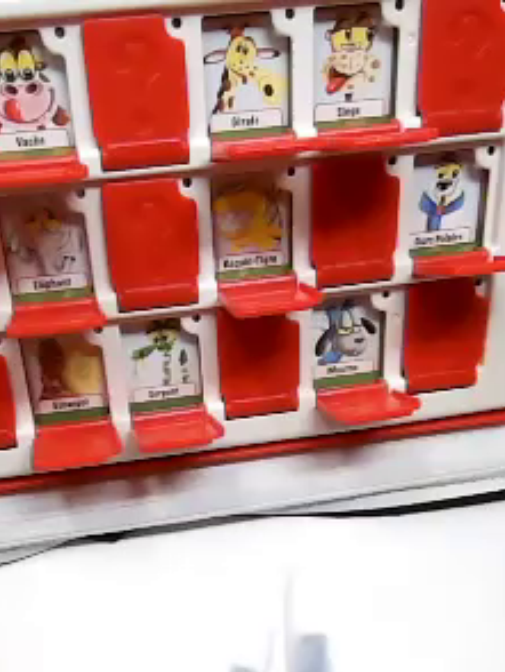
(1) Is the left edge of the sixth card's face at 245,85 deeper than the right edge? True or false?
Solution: False.
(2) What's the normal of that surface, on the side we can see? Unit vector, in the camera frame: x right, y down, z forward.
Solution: x=0.26, y=0.31, z=-0.92
